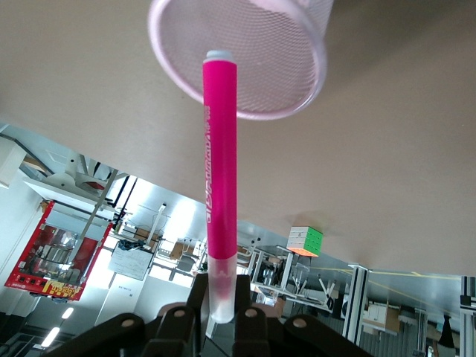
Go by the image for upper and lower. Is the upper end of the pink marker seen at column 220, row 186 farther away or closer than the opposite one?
Closer
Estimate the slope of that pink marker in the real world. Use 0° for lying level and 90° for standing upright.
52 deg
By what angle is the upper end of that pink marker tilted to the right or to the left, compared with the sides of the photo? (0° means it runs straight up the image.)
Left by 1 deg
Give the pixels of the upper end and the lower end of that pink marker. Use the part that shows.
column 219, row 50 and column 222, row 323
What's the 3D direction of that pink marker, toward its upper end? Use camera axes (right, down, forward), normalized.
x=0.01, y=-0.96, z=-0.26
